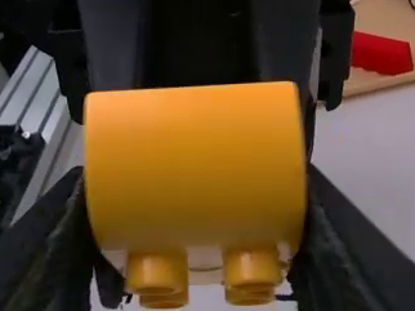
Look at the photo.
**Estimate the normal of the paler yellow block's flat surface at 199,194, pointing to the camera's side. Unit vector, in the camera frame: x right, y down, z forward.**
x=0.05, y=0.52, z=-0.85

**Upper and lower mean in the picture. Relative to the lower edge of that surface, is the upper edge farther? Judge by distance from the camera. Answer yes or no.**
No

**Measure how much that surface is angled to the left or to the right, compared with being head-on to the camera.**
To the right by 2 deg

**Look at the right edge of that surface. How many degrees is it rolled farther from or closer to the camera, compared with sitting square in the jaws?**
Farther from the camera by 2 deg

